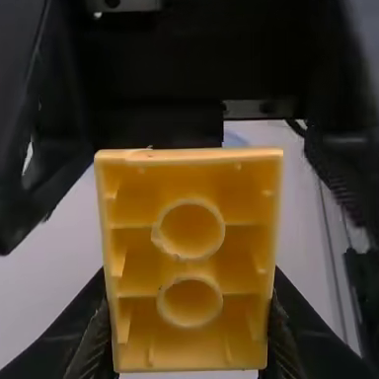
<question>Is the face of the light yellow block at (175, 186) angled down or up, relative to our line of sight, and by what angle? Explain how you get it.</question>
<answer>Normal (right, down, forward): [0.05, 0.32, -0.95]
Result: 18° down</answer>
